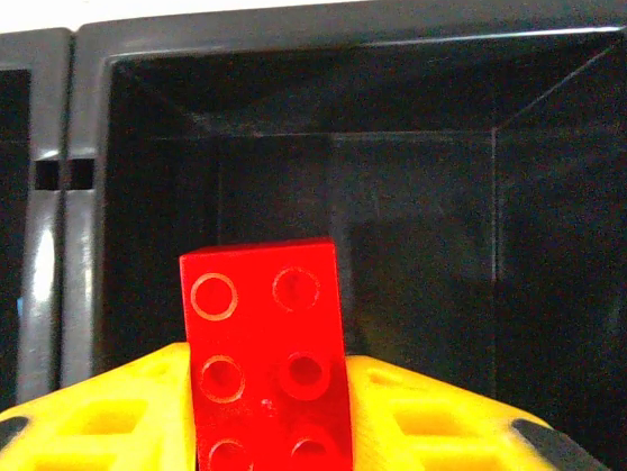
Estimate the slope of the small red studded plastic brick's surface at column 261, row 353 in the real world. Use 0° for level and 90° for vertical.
9 degrees
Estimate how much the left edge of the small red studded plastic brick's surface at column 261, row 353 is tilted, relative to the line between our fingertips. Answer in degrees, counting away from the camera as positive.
3
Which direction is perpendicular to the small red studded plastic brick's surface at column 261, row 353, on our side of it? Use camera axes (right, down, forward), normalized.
x=0.03, y=0.06, z=-1.00
